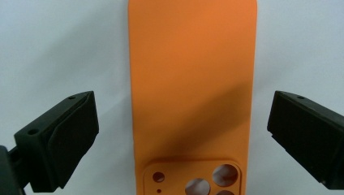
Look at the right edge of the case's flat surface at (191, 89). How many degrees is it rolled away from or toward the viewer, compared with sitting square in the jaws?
away from the viewer by 1°
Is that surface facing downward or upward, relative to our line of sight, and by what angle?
downward by 8°
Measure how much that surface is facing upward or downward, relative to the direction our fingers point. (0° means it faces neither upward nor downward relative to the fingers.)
upward by 7°
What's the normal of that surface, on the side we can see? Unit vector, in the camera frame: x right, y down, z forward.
x=0.02, y=0.18, z=-0.98
